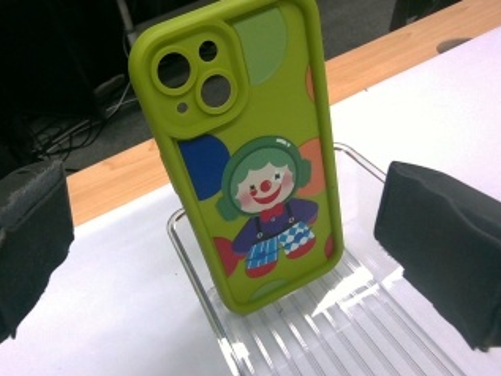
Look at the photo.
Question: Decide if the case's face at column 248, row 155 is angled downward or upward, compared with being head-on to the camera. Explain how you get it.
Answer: Normal (right, down, forward): x=0.43, y=0.42, z=-0.80
Result: Down.

